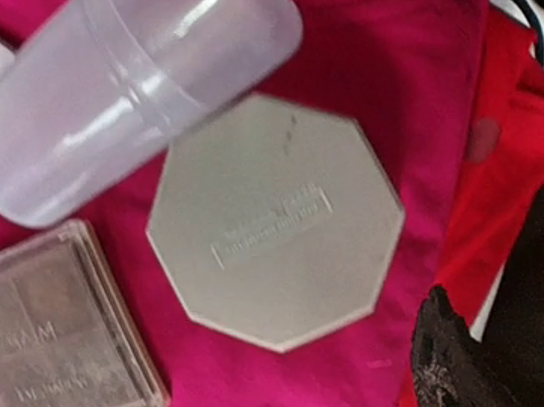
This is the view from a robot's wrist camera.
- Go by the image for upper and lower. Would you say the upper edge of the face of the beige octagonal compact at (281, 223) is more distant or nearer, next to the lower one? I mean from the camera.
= nearer
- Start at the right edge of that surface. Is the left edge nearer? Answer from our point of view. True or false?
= false
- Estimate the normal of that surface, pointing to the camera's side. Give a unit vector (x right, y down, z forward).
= (-0.16, 0.11, -0.98)
